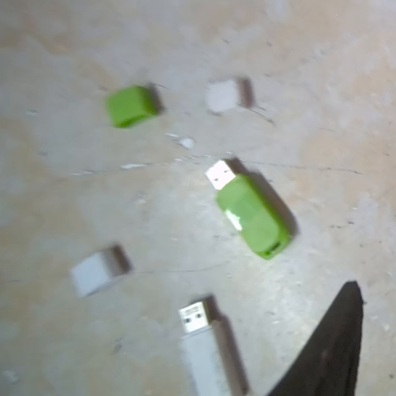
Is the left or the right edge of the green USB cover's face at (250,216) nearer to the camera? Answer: the right edge
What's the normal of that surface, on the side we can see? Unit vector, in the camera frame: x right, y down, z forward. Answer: [-0.60, 0.06, -0.80]
